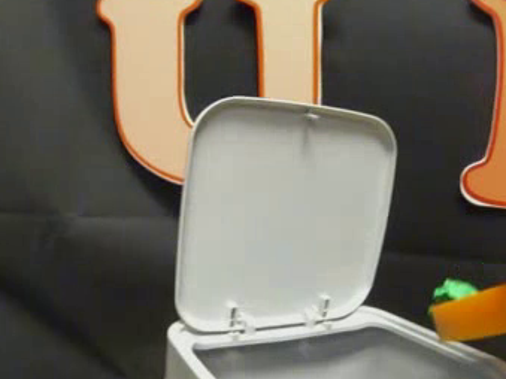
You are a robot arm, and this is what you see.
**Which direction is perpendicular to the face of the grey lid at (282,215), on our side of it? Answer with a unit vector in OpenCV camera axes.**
(0.49, 0.13, -0.86)

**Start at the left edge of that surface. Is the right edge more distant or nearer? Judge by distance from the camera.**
More distant.

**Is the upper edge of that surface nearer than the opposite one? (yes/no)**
Yes.

